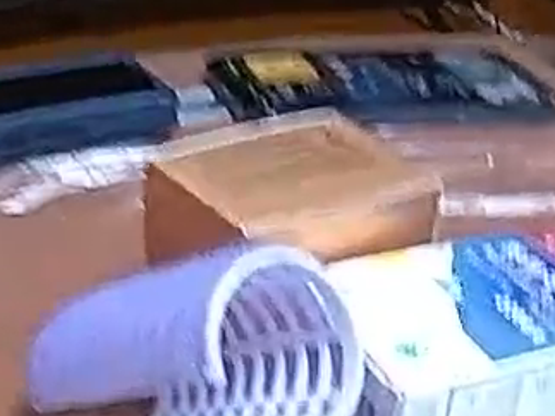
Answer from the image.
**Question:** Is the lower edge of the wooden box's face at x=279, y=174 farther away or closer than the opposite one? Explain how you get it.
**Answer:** Normal (right, down, forward): [0.05, -0.87, -0.49]
Result: Closer

